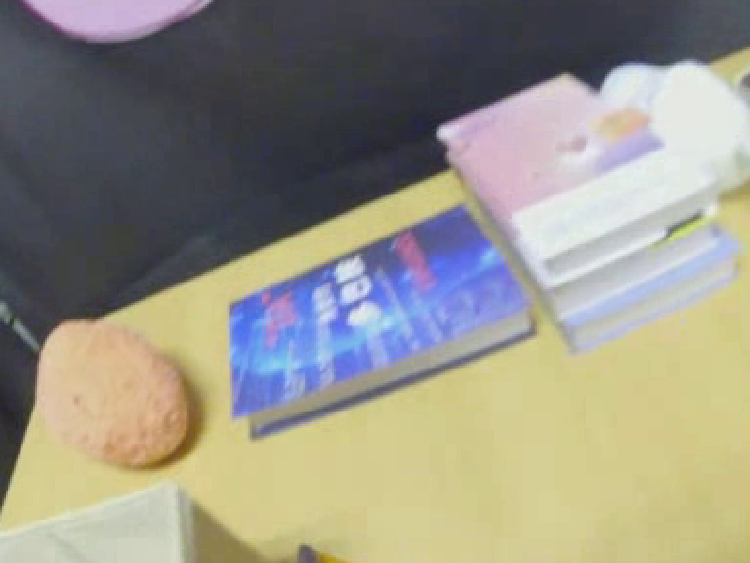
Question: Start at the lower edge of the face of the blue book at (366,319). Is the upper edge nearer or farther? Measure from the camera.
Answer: Farther.

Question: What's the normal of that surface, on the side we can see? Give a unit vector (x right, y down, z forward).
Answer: x=-0.33, y=-0.70, z=-0.63

